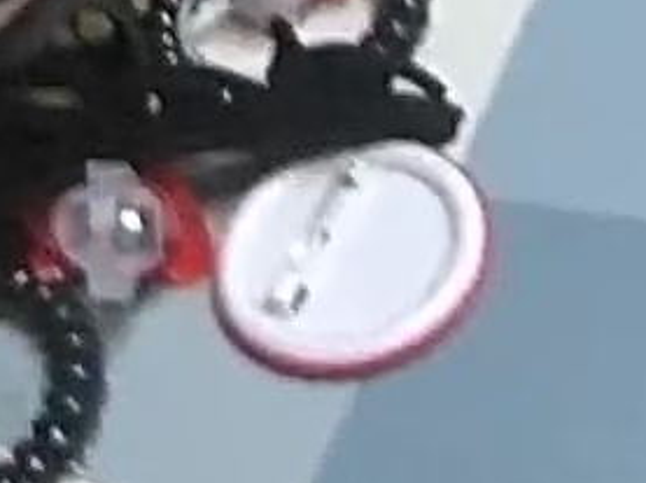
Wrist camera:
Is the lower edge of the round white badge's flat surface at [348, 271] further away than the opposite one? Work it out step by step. Normal (right, down, forward): [-0.27, -0.56, -0.79]
Result: no
